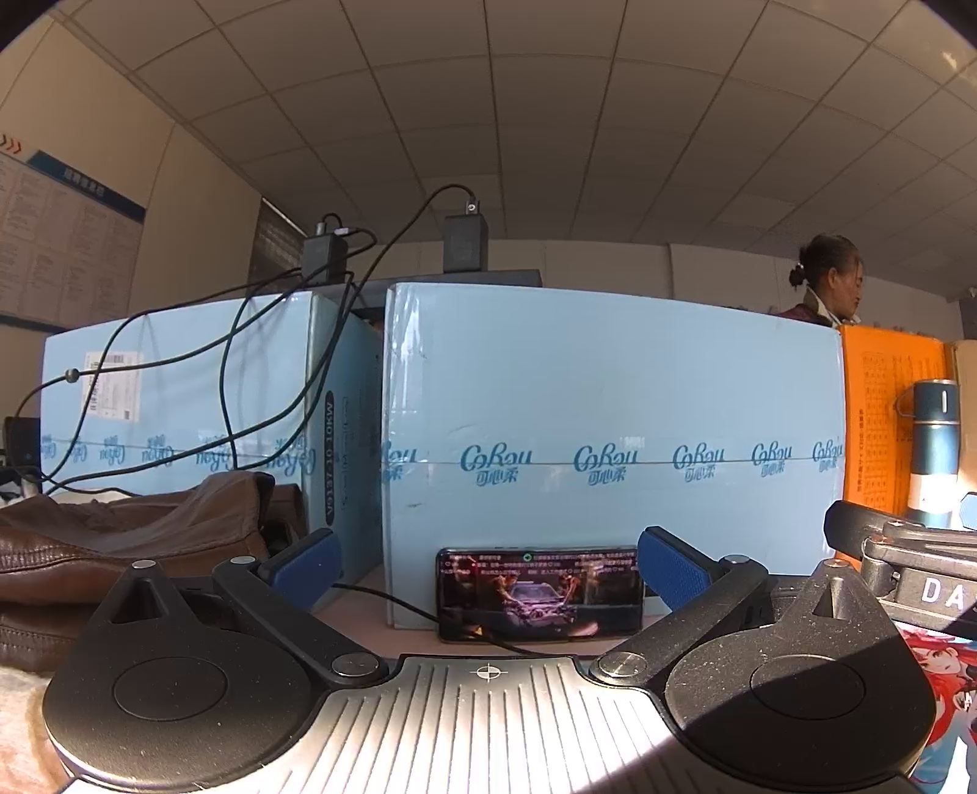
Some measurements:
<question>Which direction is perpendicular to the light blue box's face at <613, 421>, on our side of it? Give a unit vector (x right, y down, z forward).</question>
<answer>x=0.10, y=-0.09, z=-0.99</answer>
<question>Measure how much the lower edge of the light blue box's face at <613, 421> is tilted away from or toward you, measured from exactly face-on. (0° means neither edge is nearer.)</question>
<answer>2° toward me</answer>
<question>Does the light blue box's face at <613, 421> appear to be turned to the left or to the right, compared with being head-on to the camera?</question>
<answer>To the right</answer>
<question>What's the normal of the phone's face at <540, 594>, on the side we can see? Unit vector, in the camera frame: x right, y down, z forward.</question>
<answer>x=0.01, y=-0.27, z=-0.96</answer>
